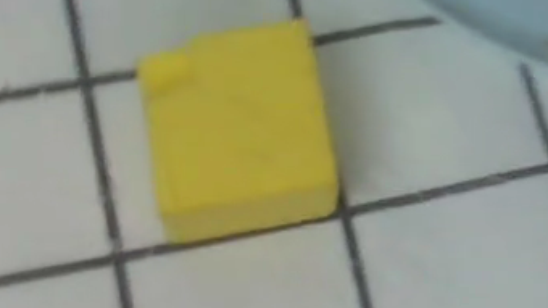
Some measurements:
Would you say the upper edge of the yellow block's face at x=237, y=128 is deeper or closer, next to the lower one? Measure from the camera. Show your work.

Normal (right, down, forward): (-0.01, -0.27, -0.96)
Result: deeper

